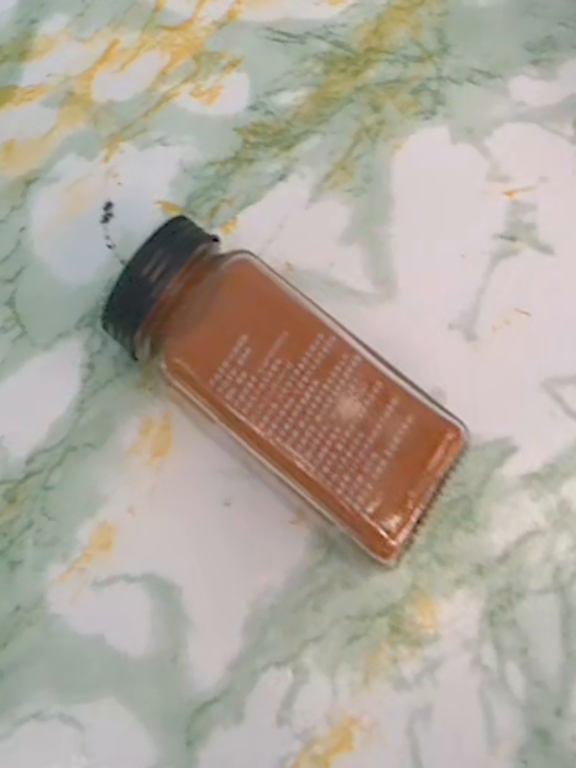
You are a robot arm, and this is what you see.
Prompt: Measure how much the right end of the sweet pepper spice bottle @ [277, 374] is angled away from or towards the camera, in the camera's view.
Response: 9° towards

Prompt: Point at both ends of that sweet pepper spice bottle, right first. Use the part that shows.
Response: [429, 511] and [138, 248]

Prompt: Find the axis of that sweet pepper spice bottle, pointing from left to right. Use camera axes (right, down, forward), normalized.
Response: x=0.77, y=0.62, z=-0.14

